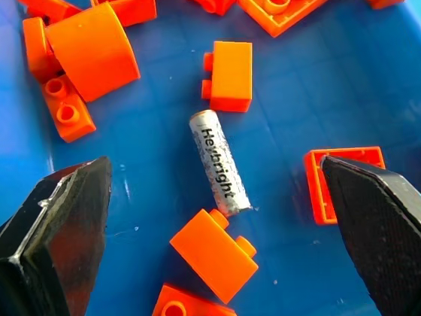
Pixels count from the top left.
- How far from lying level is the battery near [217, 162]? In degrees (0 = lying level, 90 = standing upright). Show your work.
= Ends: lower [236, 213]; upper [199, 112]
Axis, upper to lower (right, down, forward): [0.33, 0.92, -0.21]
Up: [0.08, -0.24, -0.97]
Result: 0 deg
